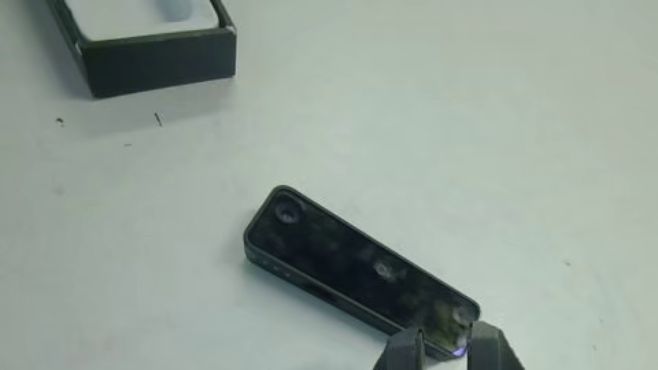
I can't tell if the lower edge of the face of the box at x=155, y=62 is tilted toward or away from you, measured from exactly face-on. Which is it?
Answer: away
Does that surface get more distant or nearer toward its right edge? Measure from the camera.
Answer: more distant
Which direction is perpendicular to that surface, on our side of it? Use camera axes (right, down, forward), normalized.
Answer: (0.45, 0.78, -0.43)
